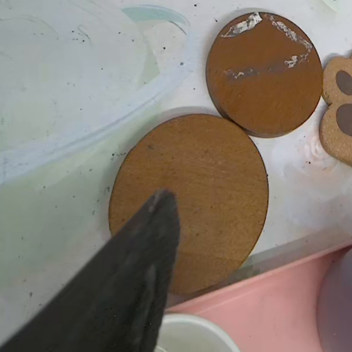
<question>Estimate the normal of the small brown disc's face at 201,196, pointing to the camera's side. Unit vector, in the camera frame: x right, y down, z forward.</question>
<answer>[0.16, -0.17, -0.97]</answer>
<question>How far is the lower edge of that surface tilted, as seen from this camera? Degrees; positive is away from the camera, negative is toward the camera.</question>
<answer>-8</answer>
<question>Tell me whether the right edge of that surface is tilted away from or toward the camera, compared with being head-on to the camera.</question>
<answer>Away from the camera</answer>
